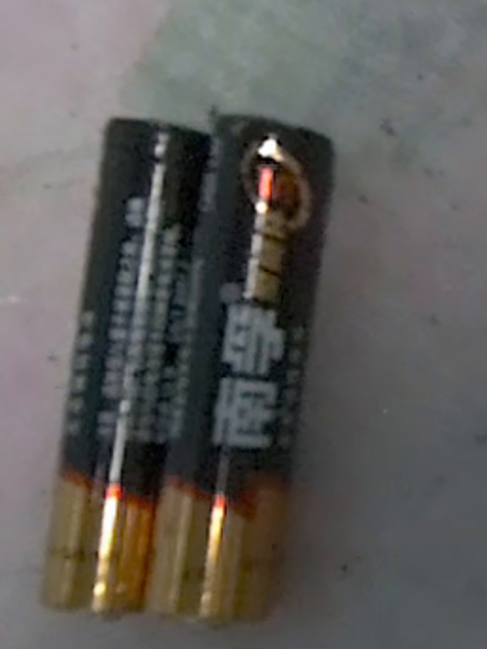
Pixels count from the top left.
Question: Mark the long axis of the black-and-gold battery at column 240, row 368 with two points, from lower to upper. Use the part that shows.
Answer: column 211, row 623 and column 269, row 119

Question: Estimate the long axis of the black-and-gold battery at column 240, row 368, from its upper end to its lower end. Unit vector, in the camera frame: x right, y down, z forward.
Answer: (-0.11, 0.99, -0.06)

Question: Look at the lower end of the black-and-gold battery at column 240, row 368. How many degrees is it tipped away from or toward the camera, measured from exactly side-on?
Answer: toward by 2 degrees

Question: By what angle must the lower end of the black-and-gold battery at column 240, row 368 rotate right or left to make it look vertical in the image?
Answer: turn it right by 7 degrees

